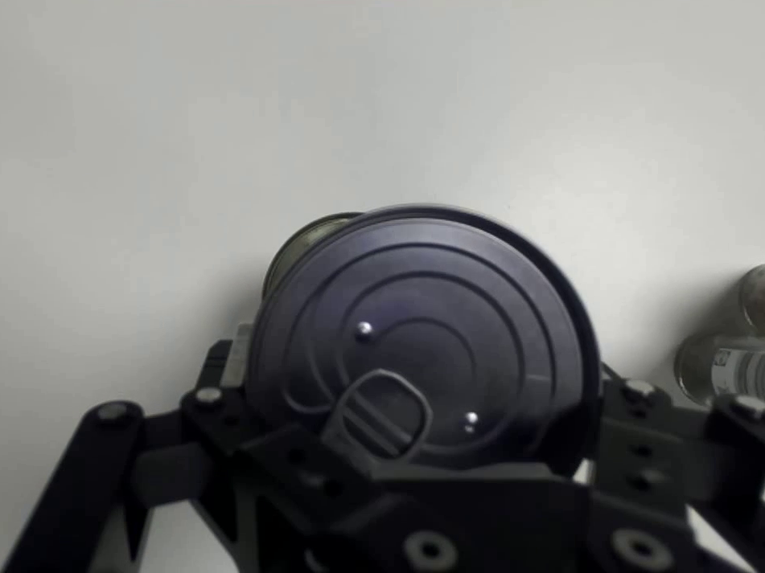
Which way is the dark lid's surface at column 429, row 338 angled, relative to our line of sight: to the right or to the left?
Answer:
Right
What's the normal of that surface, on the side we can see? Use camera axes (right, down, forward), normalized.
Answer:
x=0.10, y=-0.04, z=-0.99
